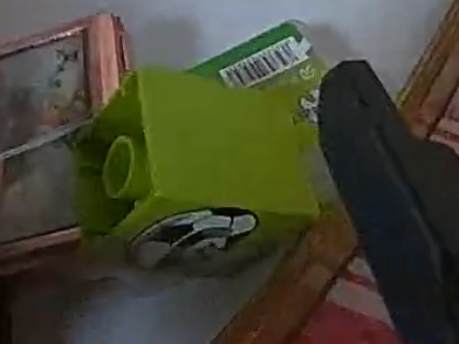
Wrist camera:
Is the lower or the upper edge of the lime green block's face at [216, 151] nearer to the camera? the lower edge
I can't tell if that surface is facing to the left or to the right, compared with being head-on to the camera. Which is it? to the right
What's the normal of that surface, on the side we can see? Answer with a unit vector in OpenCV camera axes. [0.58, -0.44, -0.69]
